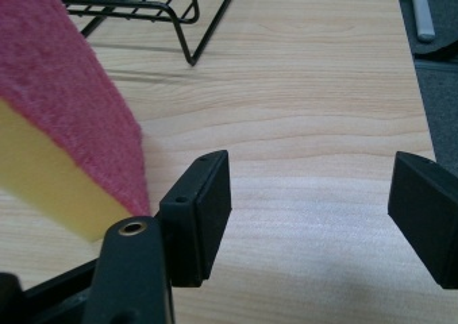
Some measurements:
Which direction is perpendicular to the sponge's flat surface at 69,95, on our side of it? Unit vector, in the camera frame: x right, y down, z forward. [0.97, -0.25, -0.03]
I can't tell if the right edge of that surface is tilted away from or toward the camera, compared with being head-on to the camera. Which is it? away
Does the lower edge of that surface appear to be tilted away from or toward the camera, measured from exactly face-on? toward
